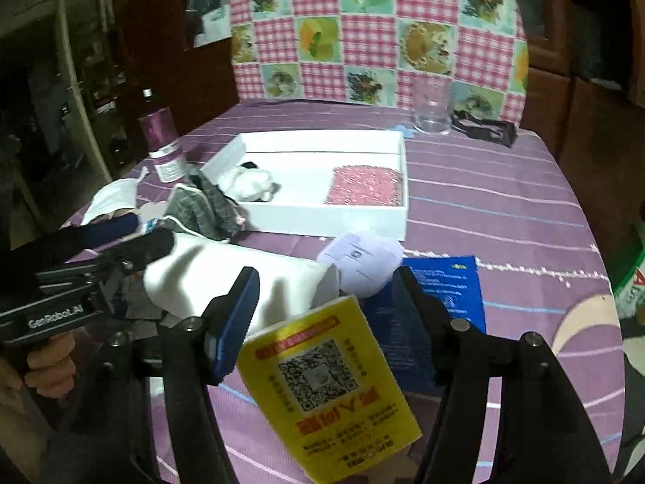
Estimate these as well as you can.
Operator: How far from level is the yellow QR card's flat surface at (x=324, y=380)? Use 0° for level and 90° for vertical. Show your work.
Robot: Normal (right, down, forward): (0.18, -0.28, -0.94)
Up: (-0.11, -0.71, -0.69)
Result: 33 deg
